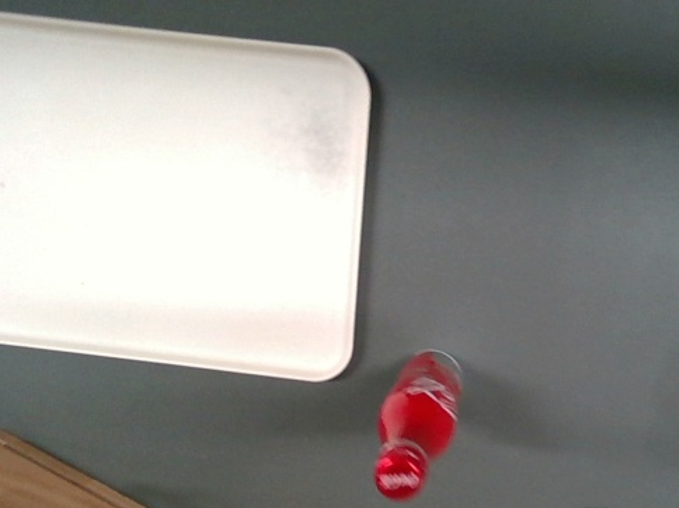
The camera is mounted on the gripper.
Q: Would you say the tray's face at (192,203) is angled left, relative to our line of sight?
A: Yes.
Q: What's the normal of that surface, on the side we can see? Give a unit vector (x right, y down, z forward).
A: [-0.24, 0.07, -0.97]
